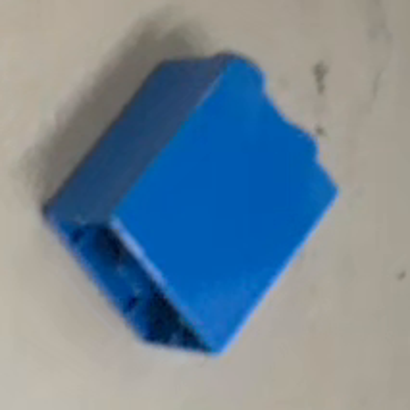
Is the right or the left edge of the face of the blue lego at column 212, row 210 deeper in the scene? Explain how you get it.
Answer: Normal (right, down, forward): [0.71, 0.01, -0.70]
Result: the right edge
